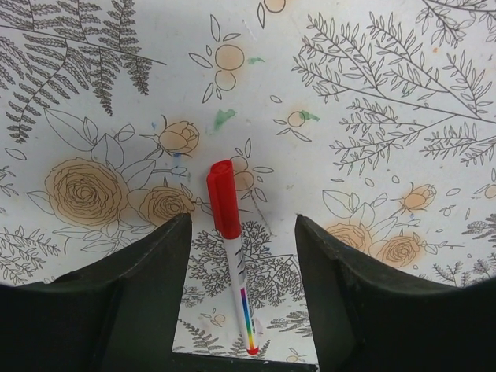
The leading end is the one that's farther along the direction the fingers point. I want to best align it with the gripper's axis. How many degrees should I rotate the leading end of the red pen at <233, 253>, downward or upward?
Turn it 71° down.

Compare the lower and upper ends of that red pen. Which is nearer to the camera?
Upper.

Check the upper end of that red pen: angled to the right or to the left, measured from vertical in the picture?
Left.

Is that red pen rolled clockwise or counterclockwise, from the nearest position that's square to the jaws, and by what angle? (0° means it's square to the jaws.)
7° CCW.

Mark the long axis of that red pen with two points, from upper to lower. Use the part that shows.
<216, 161> and <252, 355>

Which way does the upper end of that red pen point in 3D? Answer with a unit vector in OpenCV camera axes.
x=-0.11, y=-0.85, z=-0.52

